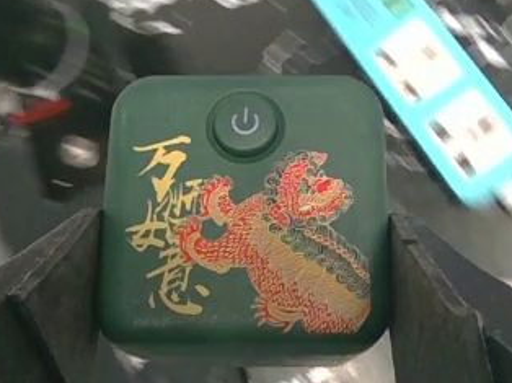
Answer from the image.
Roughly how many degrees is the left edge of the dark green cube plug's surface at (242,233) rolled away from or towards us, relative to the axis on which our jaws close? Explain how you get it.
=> Normal (right, down, forward): (-0.05, -0.26, -0.97)
Line between the fingertips: (1.00, -0.01, -0.03)
Result: away by 1 deg
